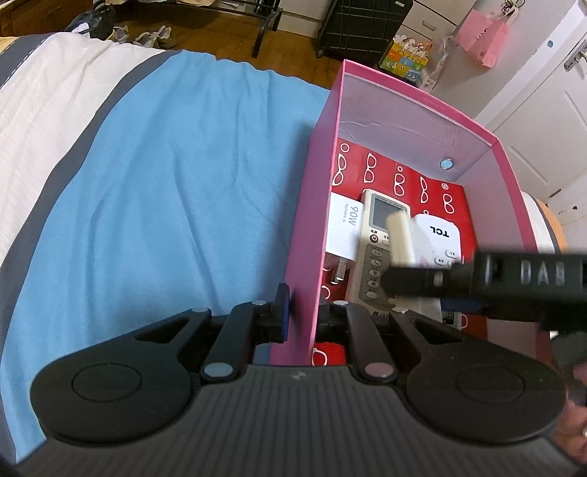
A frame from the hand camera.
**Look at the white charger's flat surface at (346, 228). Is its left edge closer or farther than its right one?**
closer

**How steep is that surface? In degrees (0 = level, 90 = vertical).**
3°

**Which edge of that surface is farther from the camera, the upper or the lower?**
upper

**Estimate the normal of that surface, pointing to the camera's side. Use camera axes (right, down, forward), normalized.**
x=0.25, y=-0.46, z=-0.85

